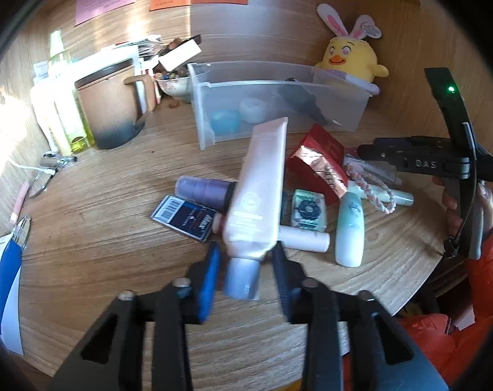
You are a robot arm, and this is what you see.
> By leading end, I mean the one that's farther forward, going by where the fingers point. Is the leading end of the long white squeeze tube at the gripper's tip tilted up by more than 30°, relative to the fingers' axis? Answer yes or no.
Yes.
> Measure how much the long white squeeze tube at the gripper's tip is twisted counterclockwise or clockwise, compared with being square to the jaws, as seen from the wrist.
15° clockwise.
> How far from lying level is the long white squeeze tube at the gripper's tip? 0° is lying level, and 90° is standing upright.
14°.
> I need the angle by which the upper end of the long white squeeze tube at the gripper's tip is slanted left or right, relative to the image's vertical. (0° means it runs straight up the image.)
11° right.
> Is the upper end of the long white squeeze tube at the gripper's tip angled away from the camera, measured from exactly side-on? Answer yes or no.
Yes.
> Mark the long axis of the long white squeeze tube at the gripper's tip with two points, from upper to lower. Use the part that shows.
(272, 114) and (236, 298)
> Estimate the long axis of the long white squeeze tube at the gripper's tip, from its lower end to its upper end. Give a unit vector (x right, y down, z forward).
x=0.19, y=-0.87, z=0.45
